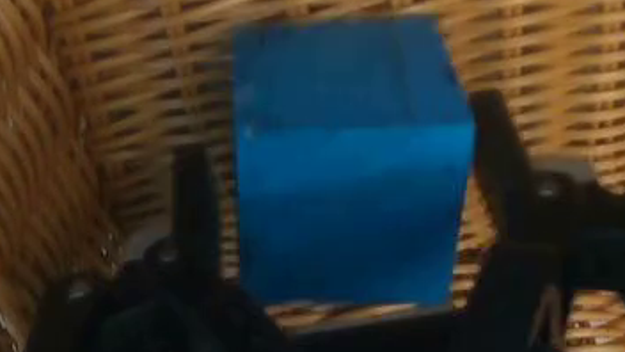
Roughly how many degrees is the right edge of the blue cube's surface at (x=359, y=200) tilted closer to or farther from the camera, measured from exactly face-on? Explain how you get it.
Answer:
Normal (right, down, forward): (0.02, 0.55, -0.84)
Result: Farther from the camera by 3 deg
